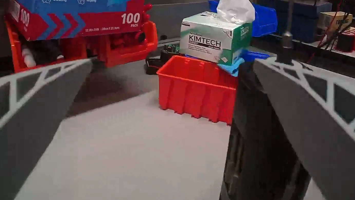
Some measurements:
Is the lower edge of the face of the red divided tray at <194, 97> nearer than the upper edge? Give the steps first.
Normal (right, down, forward): x=-0.28, y=0.62, z=-0.73
Result: No.
